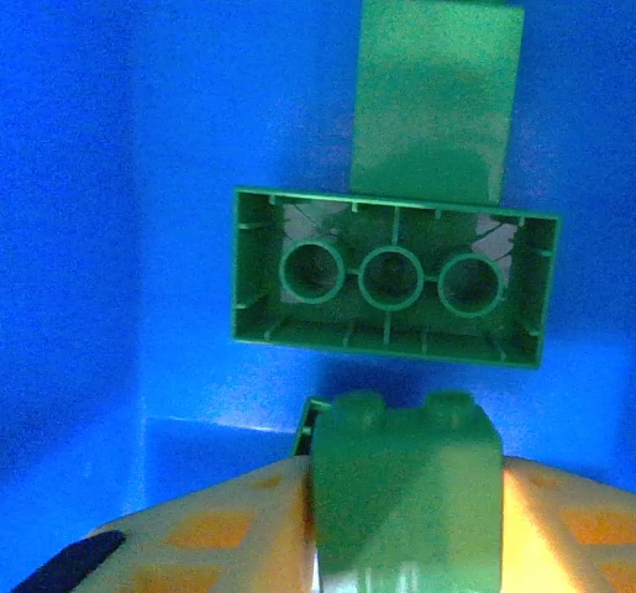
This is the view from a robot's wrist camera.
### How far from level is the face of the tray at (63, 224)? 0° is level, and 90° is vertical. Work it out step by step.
Normal (right, down, forward): [0.95, 0.10, -0.29]
Up: [-0.17, 0.21, -0.96]
Result: 82 degrees

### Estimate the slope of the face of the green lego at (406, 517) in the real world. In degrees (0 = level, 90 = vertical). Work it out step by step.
Normal (right, down, forward): [-0.14, 0.12, -0.98]
Up: [-0.17, 0.21, -0.96]
Result: 6 degrees

